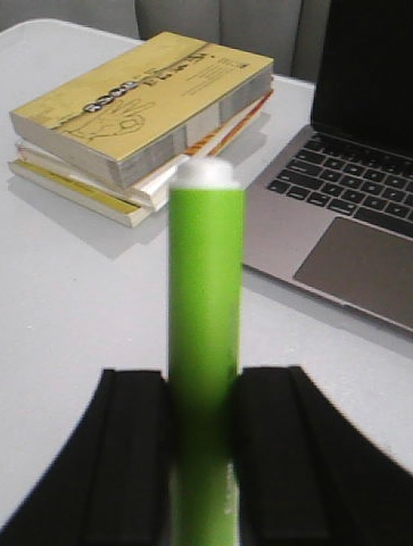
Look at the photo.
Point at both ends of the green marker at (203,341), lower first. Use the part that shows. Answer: (202,545) and (205,158)
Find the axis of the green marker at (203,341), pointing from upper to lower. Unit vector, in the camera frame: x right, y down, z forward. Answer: (-0.01, 0.97, 0.26)
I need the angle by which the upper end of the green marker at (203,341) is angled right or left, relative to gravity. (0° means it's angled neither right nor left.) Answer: 7 degrees right
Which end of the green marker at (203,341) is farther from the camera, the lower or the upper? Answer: lower
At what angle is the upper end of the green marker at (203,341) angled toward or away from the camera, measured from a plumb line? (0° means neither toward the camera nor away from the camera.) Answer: 31 degrees away
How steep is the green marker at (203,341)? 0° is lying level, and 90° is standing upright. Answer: 58 degrees
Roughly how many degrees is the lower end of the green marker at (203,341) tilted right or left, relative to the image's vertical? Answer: 0 degrees
